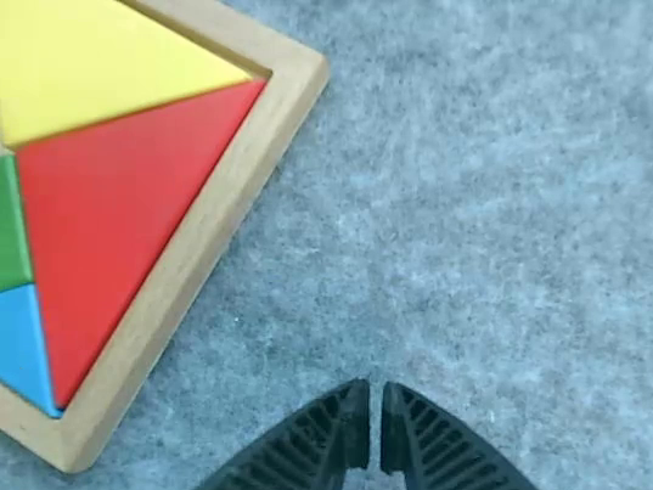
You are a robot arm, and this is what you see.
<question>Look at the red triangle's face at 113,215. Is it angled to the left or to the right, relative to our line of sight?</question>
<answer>Left</answer>
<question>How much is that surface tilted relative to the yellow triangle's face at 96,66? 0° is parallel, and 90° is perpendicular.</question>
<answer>1 deg</answer>
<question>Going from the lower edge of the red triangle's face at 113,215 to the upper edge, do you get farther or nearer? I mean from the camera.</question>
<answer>Farther</answer>
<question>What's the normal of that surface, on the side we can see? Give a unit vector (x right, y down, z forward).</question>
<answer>[-0.18, -0.21, -0.96]</answer>
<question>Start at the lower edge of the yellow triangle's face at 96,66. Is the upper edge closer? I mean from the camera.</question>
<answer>No</answer>
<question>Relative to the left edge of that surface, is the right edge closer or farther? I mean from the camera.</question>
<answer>Closer</answer>
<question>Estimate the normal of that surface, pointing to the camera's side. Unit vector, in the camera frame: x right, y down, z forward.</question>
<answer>[-0.19, -0.22, -0.96]</answer>
